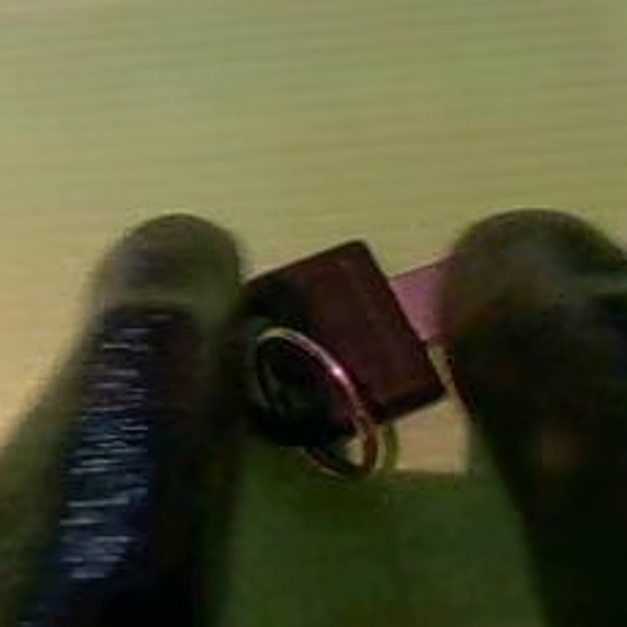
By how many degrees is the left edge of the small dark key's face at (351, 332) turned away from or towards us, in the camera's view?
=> Towards by 5 degrees
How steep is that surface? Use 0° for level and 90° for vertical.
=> 11 degrees
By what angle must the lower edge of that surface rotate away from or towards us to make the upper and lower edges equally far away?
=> Turn it away from us by 35 degrees
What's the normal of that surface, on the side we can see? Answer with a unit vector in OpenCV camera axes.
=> (0.04, -0.58, -0.81)
